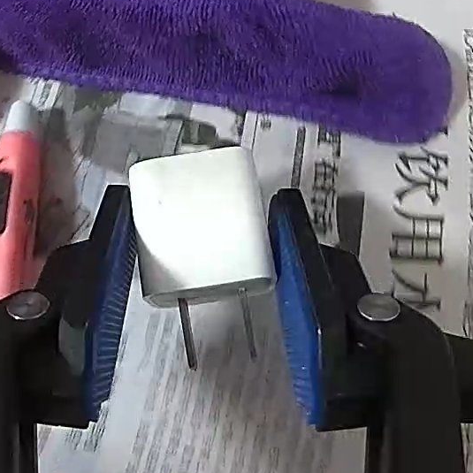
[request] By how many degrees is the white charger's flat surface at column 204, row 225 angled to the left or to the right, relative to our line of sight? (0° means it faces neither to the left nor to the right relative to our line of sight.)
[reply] to the left by 8°
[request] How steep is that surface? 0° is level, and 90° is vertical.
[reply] 5°
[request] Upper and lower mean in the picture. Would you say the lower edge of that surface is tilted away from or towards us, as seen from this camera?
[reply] towards us
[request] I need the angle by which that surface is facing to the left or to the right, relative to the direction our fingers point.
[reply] to the left by 11°
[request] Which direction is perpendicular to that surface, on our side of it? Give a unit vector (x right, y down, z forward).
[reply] x=-0.08, y=-0.19, z=-0.98
